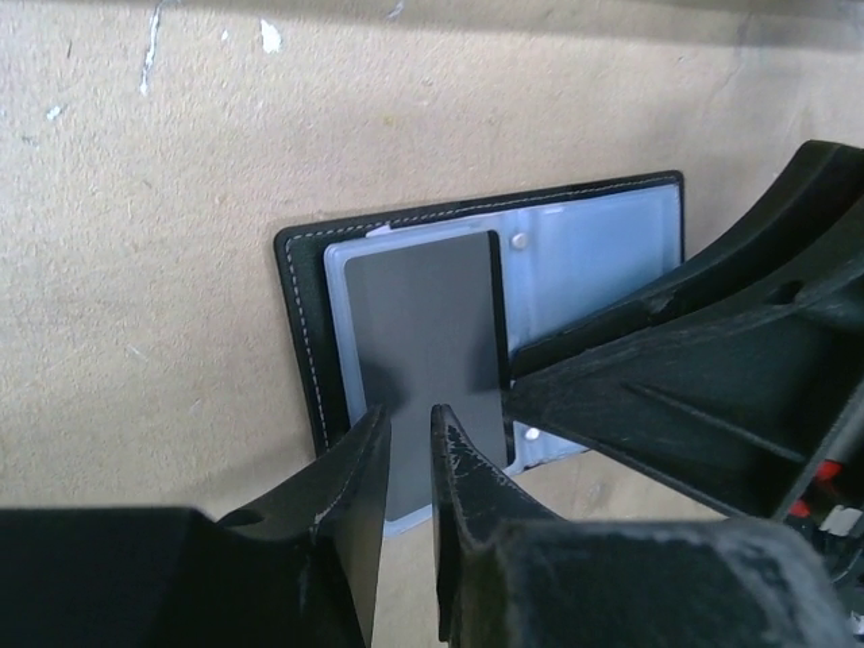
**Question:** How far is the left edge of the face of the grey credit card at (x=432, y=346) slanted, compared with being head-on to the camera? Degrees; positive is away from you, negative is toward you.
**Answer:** -28

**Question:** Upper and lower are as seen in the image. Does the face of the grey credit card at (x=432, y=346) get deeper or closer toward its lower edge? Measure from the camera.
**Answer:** deeper

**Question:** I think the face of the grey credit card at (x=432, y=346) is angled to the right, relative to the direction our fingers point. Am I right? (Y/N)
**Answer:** Y

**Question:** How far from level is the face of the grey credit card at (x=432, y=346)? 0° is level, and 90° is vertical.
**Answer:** 1°

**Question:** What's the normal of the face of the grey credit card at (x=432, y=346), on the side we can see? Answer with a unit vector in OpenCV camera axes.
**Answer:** [0.46, 0.20, -0.86]

